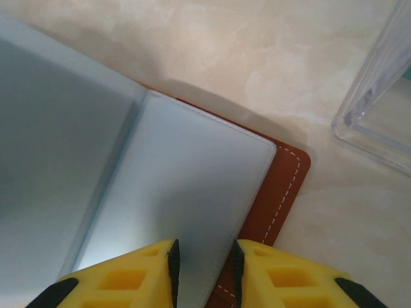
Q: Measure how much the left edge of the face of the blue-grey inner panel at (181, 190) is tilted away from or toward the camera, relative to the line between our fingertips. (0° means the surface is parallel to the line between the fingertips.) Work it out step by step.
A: Normal (right, down, forward): x=-0.18, y=-0.02, z=-0.98
Line between the fingertips: x=1.00, y=0.00, z=0.00
Result: Away by 11 deg.
